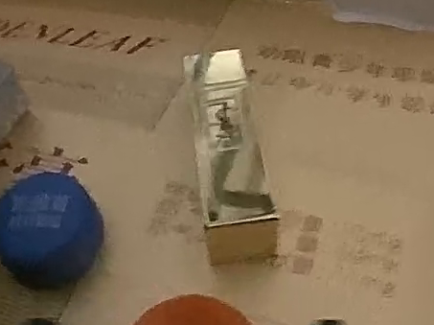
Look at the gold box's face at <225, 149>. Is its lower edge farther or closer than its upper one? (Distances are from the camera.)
closer
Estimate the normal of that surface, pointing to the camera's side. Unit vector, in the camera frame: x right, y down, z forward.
x=-0.12, y=-0.61, z=-0.79
